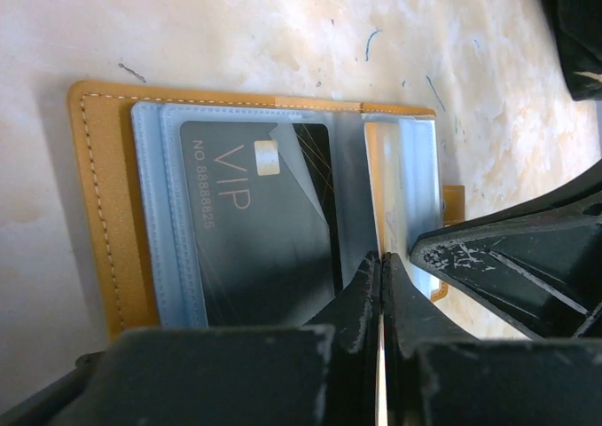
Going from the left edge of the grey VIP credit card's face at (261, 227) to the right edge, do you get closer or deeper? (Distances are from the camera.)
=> deeper
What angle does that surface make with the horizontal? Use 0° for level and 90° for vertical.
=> 2°
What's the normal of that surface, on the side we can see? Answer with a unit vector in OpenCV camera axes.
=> (0.61, -0.03, -0.79)
